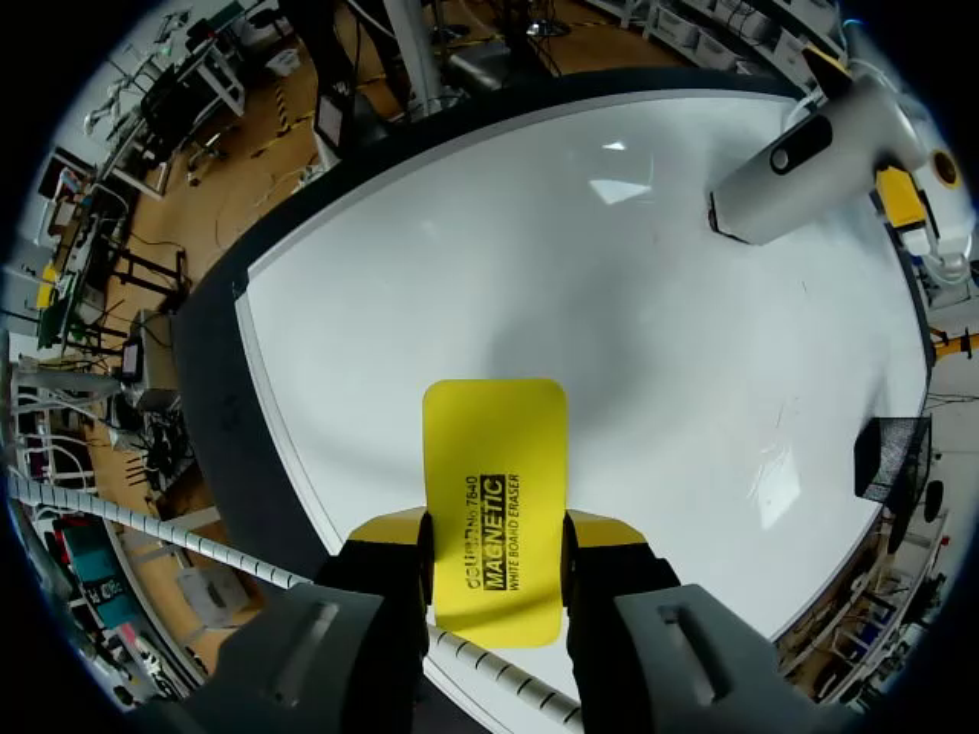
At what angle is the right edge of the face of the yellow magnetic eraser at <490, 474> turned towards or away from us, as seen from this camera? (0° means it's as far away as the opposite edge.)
3 degrees towards

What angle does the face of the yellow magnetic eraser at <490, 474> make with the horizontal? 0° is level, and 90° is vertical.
2 degrees

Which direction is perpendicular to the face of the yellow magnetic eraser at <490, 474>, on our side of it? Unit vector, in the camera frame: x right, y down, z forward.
[-0.05, -0.11, -0.99]

